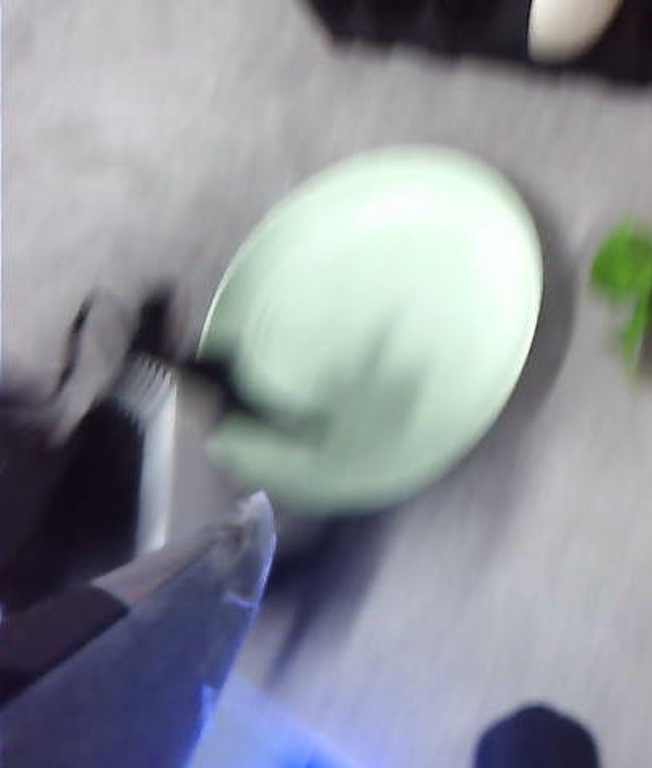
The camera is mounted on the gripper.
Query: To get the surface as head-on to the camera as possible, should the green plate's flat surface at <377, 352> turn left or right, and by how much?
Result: turn it right by 30 degrees
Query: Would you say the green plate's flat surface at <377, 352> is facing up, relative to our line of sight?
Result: yes
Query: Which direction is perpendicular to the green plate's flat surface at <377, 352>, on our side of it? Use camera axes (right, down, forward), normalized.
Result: x=-0.52, y=-0.37, z=-0.77
